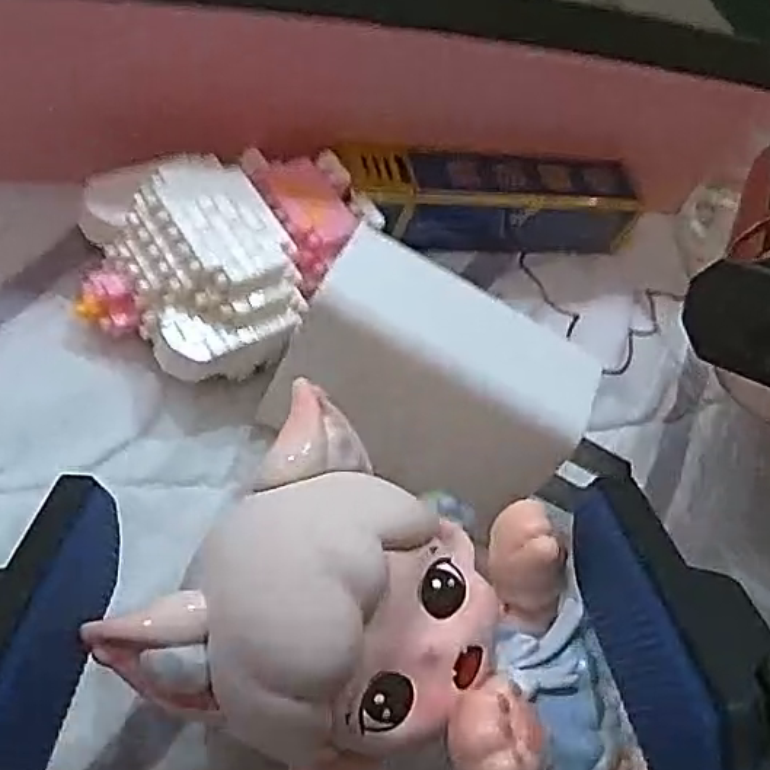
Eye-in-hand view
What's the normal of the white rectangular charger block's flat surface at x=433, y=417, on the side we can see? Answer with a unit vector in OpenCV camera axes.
[-0.25, 0.53, -0.81]
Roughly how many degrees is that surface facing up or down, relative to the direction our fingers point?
Down by 10 degrees
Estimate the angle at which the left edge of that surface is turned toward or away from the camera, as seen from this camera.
Away by 15 degrees
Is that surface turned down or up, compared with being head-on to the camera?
Down
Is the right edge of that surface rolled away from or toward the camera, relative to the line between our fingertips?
Toward
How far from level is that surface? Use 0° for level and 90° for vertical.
74 degrees
